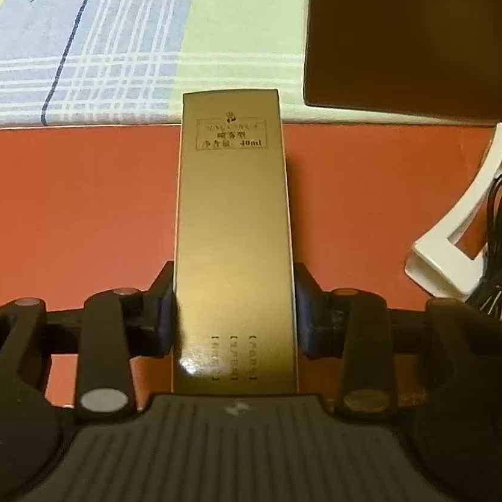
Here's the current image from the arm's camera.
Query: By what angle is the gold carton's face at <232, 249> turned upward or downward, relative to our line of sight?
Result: 16° up
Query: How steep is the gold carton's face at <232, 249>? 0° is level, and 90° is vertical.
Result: 2°
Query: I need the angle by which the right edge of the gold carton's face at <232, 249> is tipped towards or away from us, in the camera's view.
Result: 2° towards
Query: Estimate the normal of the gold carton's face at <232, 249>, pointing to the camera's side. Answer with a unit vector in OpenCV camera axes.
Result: x=0.00, y=-0.28, z=-0.96
